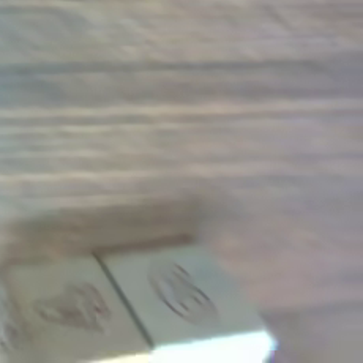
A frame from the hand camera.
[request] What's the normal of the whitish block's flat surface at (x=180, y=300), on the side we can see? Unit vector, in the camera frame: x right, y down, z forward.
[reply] [0.32, -0.72, -0.61]
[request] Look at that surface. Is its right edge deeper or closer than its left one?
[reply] Deeper.
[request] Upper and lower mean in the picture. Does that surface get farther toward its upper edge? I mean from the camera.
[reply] Yes.
